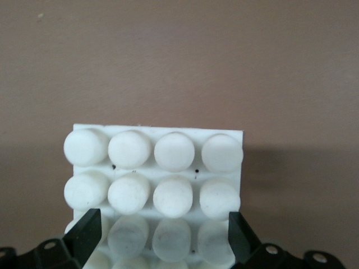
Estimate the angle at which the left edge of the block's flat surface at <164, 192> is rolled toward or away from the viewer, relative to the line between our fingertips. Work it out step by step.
Normal (right, down, forward): (-0.07, 0.03, -1.00)
Line between the fingertips: (1.00, -0.01, 0.00)
Result: Away from the viewer by 4°.
